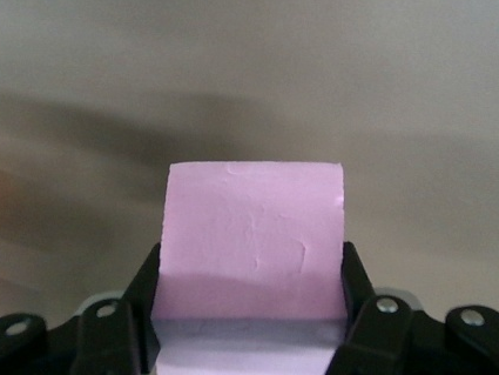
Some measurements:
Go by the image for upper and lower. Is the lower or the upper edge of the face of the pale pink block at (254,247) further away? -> the upper edge
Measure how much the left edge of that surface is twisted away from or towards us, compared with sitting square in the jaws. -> 0 degrees
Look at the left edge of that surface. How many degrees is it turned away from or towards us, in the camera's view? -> 4 degrees away from us
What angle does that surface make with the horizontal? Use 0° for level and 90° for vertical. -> 48 degrees
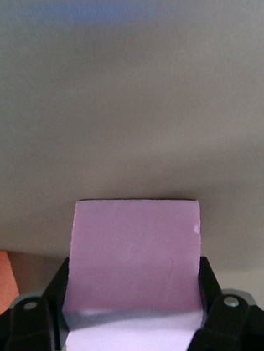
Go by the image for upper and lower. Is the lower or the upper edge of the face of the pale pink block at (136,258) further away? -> the upper edge
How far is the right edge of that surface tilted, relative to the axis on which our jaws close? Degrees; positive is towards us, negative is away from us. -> -1
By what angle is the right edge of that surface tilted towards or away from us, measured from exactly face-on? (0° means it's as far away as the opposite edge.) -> 3 degrees towards us
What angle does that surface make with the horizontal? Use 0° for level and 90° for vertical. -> 73 degrees
